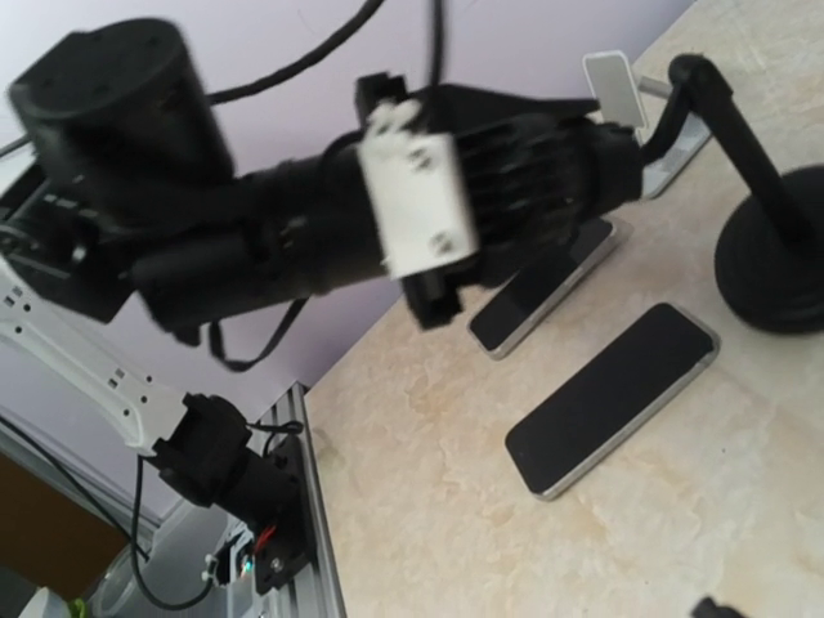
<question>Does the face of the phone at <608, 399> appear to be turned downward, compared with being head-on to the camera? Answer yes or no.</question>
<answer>no</answer>
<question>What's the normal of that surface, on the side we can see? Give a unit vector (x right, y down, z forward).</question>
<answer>(-0.65, -0.63, -0.42)</answer>
